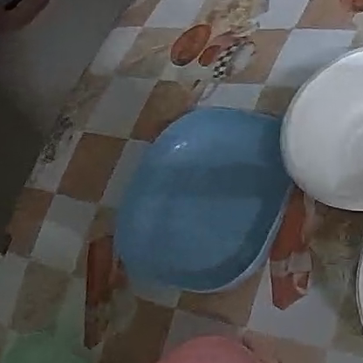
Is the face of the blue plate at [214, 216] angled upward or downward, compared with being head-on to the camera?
Up
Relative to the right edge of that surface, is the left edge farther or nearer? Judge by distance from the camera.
Farther
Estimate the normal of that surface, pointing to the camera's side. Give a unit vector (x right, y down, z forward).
(-0.52, -0.45, -0.73)
